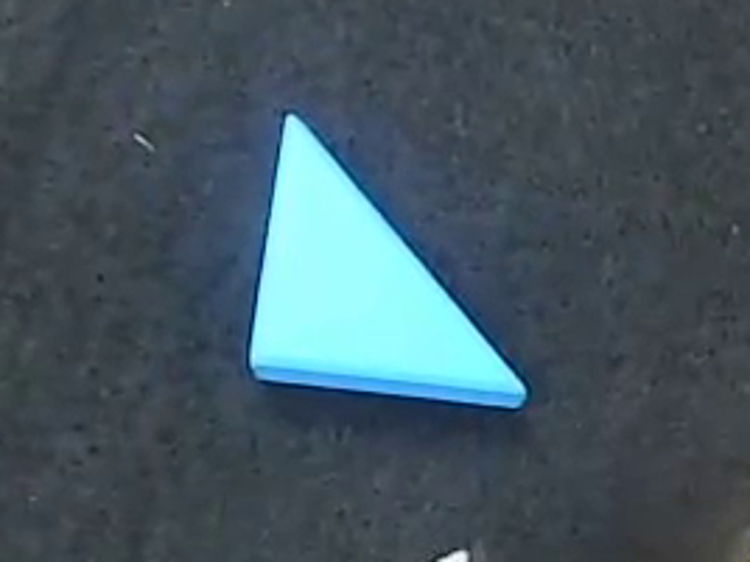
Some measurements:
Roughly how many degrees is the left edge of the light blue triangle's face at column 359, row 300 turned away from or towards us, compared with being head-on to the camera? 2° away
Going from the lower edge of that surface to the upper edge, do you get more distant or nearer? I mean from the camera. More distant
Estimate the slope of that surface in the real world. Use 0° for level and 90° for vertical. 2°
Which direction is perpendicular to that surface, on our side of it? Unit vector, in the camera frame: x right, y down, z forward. (-0.02, -0.30, -0.95)
